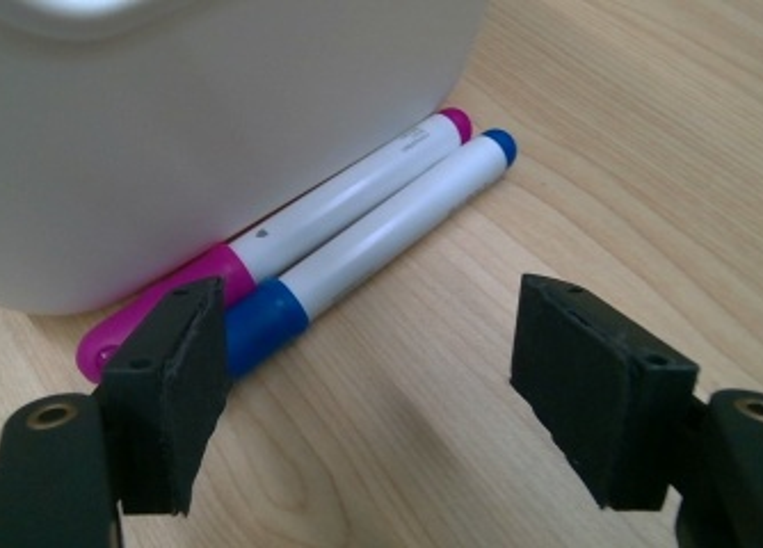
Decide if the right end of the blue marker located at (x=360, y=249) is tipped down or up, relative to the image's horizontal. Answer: Up
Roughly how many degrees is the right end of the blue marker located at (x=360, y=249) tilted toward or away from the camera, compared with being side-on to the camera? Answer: Away by 26°
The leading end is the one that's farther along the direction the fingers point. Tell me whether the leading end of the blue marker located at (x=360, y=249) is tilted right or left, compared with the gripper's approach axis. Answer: Right
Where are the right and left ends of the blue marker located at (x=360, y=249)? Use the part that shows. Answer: (x=511, y=138) and (x=217, y=355)
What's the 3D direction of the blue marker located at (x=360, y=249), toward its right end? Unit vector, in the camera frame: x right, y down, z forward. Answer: [0.73, -0.57, 0.39]
